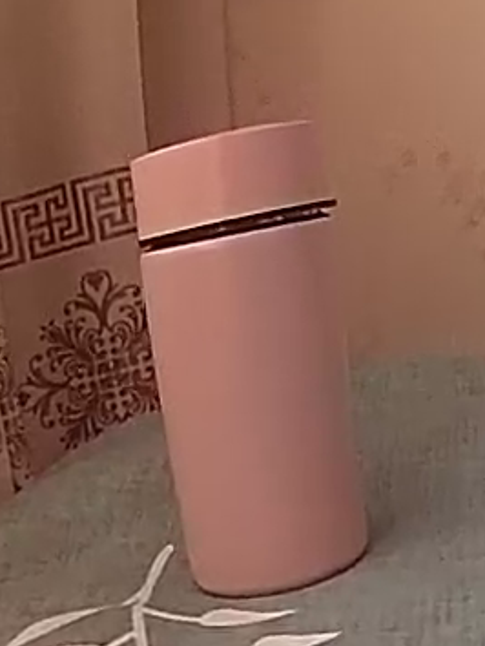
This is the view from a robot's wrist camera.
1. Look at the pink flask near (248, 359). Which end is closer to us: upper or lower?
Upper.
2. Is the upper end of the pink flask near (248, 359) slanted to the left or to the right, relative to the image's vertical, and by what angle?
Left by 9 deg.
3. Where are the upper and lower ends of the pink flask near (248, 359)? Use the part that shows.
(215, 132) and (292, 589)
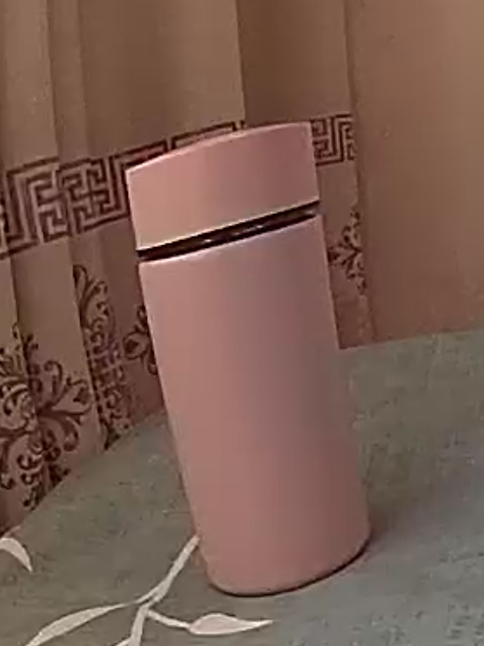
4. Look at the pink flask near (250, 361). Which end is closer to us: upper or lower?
Upper.
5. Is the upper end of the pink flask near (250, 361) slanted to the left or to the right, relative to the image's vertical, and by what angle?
Left by 10 deg.
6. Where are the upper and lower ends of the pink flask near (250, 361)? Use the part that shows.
(219, 133) and (296, 590)
